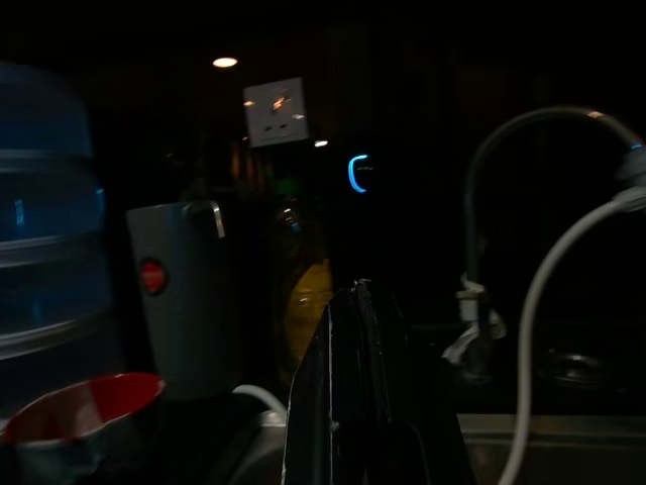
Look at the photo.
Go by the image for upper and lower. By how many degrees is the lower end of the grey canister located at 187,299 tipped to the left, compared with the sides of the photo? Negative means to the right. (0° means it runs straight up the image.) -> -9
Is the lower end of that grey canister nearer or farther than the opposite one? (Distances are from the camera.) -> farther
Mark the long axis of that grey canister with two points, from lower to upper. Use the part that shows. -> 204,398 and 172,203
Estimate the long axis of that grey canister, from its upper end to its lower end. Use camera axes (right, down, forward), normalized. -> (0.12, 0.98, 0.13)
